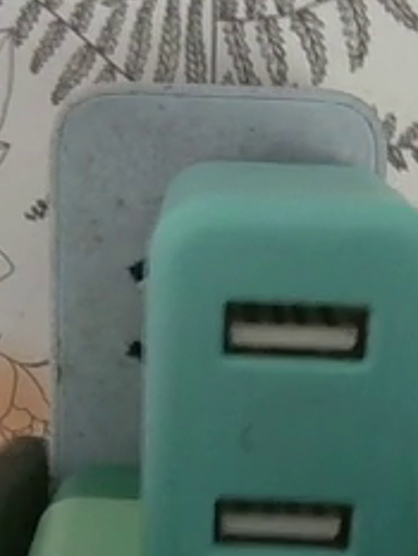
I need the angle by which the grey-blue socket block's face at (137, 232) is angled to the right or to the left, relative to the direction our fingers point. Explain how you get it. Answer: Normal (right, down, forward): x=-0.03, y=0.19, z=-0.98
Fingers: x=0.00, y=-0.72, z=0.70
Result: 2 degrees to the left
